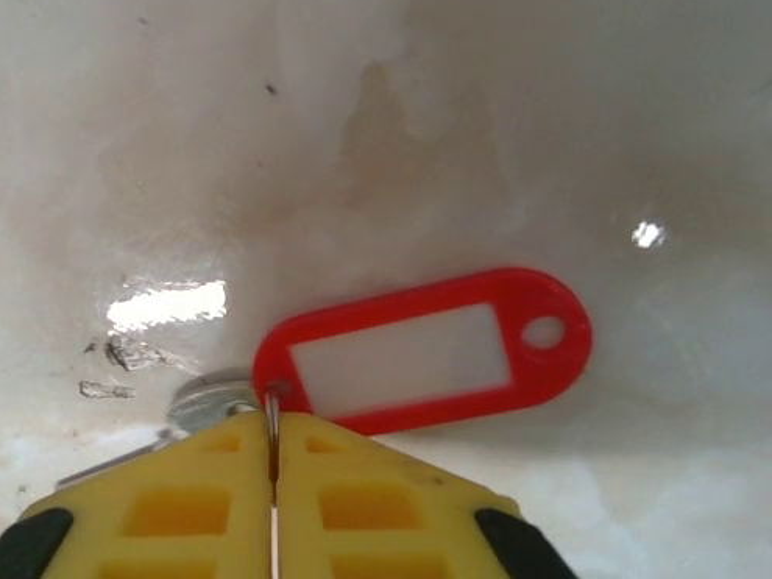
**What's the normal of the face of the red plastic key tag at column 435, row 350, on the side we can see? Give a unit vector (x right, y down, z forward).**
x=-0.02, y=0.47, z=-0.88

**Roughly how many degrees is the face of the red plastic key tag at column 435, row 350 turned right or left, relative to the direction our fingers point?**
11 deg left

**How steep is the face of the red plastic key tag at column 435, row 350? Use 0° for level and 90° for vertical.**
1 deg

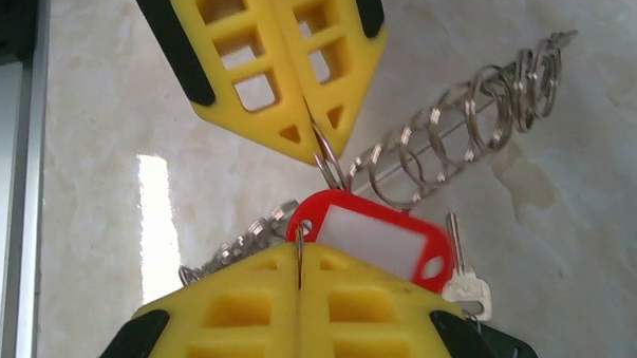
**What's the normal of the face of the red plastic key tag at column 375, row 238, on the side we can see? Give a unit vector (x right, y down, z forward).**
x=0.32, y=0.18, z=-0.93

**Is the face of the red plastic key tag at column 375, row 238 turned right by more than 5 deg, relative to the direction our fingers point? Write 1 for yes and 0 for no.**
1

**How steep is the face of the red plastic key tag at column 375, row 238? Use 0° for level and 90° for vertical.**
32 deg

